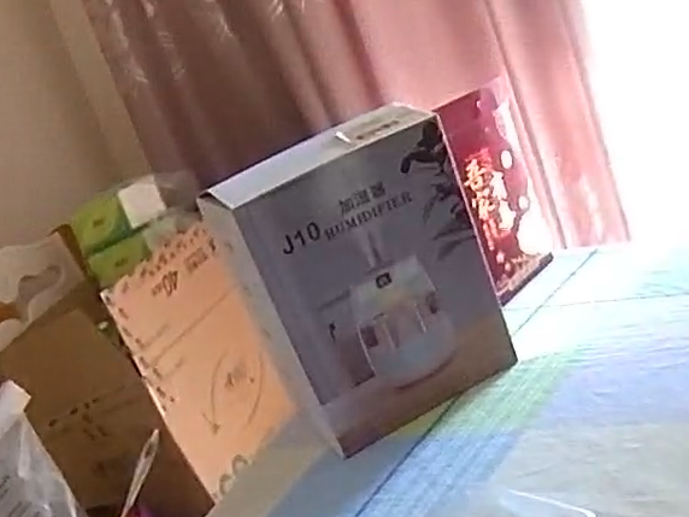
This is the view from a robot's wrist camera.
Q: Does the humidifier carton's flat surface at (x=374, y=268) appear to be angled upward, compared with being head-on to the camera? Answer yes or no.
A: no
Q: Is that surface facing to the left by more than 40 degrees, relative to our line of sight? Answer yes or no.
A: no
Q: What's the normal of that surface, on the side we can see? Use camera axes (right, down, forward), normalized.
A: [0.31, 0.13, -0.94]
